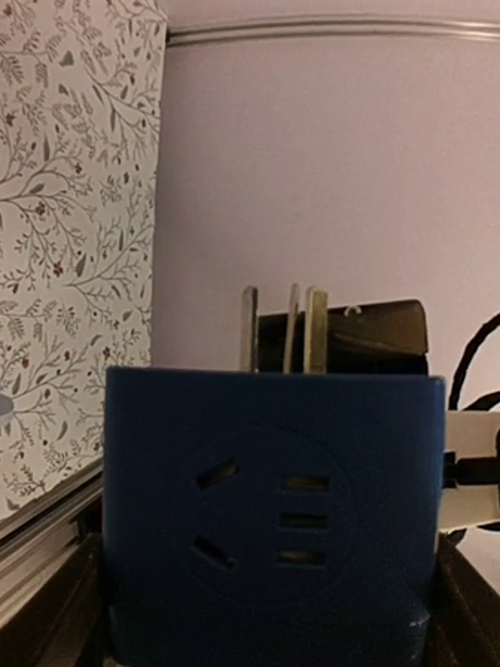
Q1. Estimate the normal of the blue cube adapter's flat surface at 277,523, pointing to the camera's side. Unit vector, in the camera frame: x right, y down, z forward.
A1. (-0.16, -0.11, -0.98)

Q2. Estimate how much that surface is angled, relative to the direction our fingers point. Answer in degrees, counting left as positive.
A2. 9

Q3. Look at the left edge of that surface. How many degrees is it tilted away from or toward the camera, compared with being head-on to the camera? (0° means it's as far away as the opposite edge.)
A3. Away from the camera by 6 degrees.

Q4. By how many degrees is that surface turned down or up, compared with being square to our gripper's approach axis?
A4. Up by 35 degrees.

